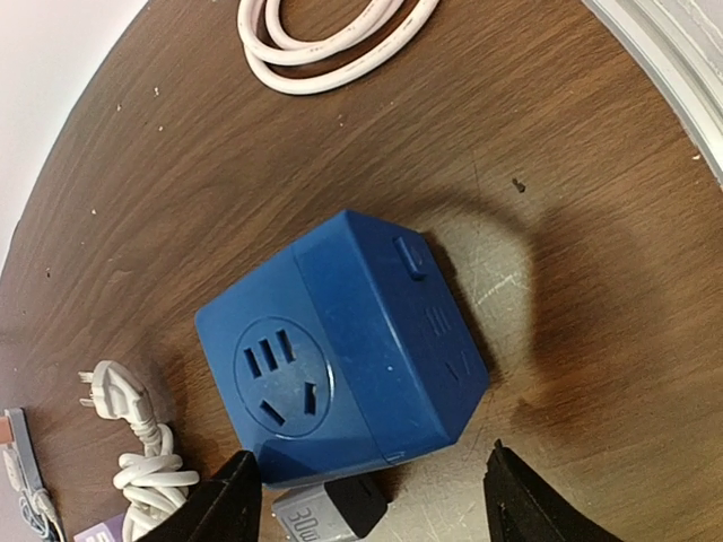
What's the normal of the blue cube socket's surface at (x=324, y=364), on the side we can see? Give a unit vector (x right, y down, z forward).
x=-0.43, y=-0.03, z=-0.90
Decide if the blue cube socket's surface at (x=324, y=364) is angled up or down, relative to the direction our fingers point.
up
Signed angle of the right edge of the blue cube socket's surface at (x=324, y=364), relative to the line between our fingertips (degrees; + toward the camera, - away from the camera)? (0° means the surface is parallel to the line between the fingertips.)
24
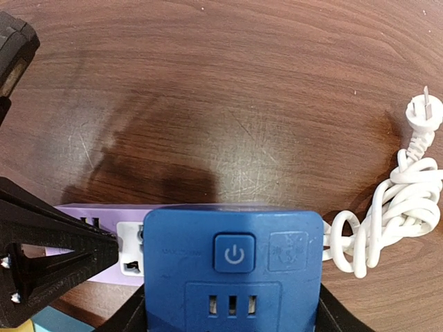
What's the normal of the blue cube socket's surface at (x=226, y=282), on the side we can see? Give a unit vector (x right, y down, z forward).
x=-0.02, y=-0.14, z=-0.99
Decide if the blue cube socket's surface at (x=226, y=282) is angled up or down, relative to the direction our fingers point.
up
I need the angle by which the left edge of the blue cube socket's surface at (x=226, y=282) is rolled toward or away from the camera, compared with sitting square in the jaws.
1° toward
